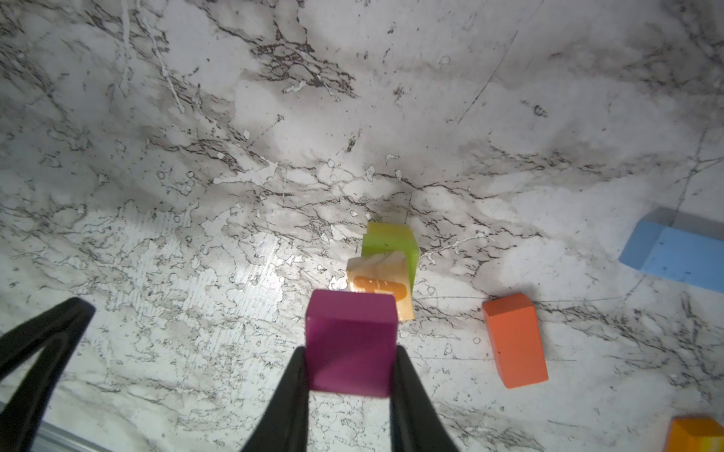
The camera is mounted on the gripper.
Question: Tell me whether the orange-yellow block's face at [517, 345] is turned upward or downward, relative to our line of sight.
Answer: down

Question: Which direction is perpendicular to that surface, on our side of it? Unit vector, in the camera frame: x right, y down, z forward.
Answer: [-0.05, 0.29, -0.96]

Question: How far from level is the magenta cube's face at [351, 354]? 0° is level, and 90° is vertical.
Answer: 2 degrees

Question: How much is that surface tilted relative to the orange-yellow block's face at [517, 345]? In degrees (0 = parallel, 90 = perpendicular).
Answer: 3 degrees

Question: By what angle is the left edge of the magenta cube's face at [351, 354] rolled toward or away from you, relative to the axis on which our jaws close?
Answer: away by 3 degrees

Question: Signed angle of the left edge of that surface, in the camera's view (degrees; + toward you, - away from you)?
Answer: -4

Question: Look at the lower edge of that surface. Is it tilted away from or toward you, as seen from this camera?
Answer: away

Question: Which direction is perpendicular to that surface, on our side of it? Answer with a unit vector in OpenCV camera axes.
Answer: [-0.01, 0.28, -0.96]

